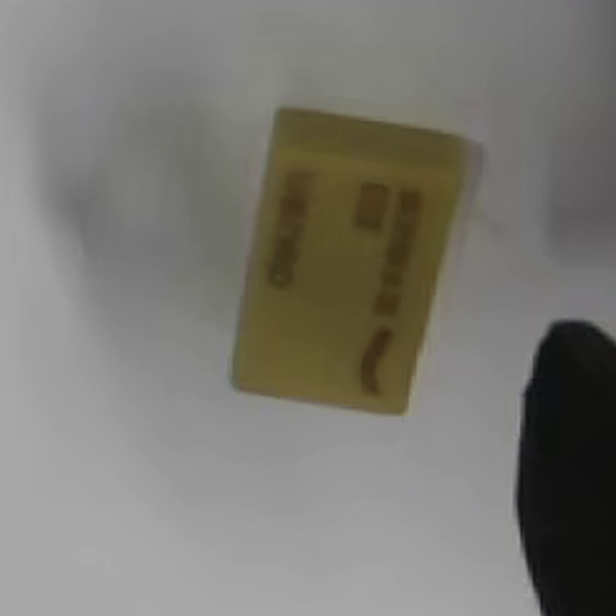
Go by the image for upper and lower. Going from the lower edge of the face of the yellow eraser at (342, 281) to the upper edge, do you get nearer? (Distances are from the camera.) Yes
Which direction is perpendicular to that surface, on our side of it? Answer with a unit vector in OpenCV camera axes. (-0.03, 0.46, -0.89)
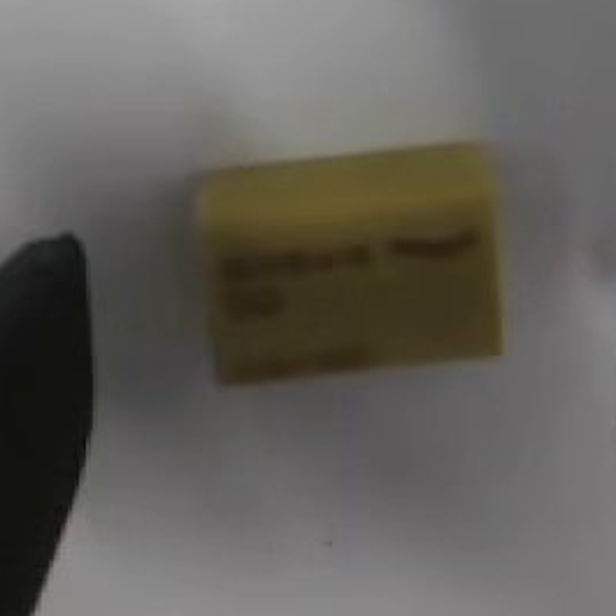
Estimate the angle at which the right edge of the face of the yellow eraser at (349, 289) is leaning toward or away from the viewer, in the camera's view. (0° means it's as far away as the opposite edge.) 6 deg away
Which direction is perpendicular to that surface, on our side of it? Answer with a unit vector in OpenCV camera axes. (0.06, 0.51, -0.86)
